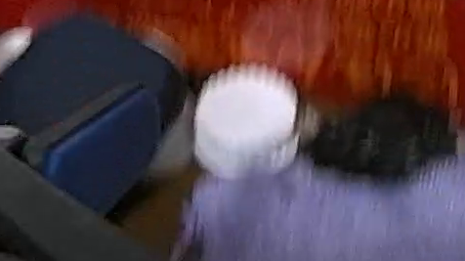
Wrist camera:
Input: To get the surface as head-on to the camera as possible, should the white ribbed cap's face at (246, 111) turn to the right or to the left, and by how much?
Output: turn it 7 degrees right
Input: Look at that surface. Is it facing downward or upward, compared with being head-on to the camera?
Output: up
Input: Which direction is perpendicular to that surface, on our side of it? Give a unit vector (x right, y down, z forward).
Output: (-0.10, -0.63, -0.77)
